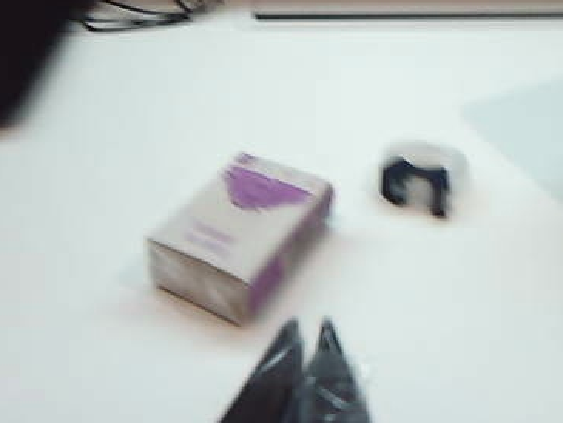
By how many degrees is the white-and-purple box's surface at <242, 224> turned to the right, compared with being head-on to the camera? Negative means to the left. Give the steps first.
Normal (right, down, forward): (-0.01, -0.75, -0.66)
Result: -3
